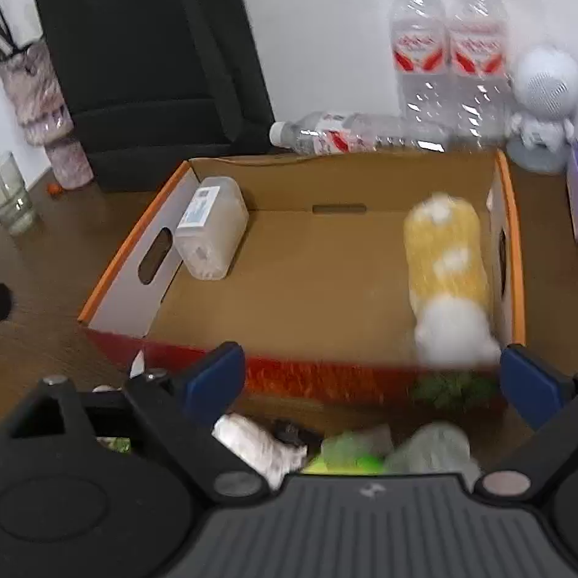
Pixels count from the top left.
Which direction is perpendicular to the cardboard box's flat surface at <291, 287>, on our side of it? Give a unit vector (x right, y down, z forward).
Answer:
(-0.24, -0.64, -0.73)
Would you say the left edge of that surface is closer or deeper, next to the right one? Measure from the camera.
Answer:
Deeper
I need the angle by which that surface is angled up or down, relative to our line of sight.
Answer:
Up by 42 deg
